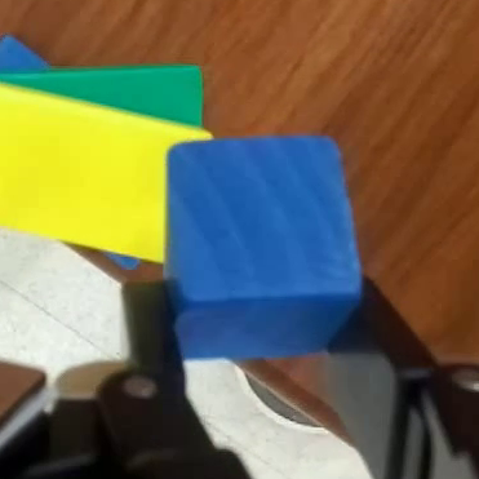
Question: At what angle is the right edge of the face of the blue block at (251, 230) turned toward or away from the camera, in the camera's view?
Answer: Away from the camera by 6°

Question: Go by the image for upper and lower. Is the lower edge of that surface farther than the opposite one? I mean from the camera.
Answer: No

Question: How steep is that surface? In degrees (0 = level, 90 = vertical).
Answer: 41°

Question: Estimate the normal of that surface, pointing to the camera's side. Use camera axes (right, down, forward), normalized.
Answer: x=0.07, y=-0.48, z=-0.87

